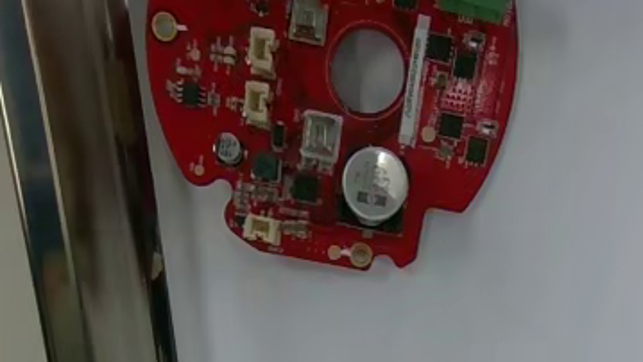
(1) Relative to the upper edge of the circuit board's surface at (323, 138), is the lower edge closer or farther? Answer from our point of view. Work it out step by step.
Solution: Normal (right, down, forward): (-0.04, -0.16, -0.99)
Result: closer
